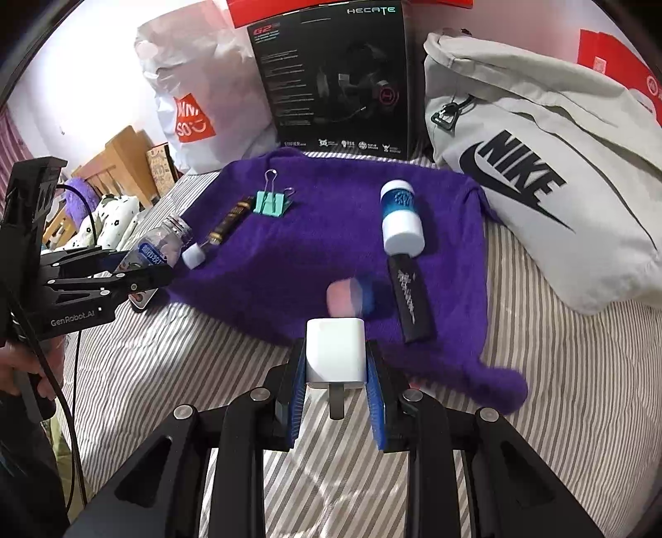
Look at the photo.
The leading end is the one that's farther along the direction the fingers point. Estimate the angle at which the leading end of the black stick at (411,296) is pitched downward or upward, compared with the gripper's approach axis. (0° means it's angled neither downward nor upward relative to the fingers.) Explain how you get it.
Ends: upper (400,252); lower (420,341)
Axis, lower to upper (right, down, forward): [-0.04, -0.81, 0.58]
Fingers: [0.02, -0.21, 0.98]
Result: upward by 42°

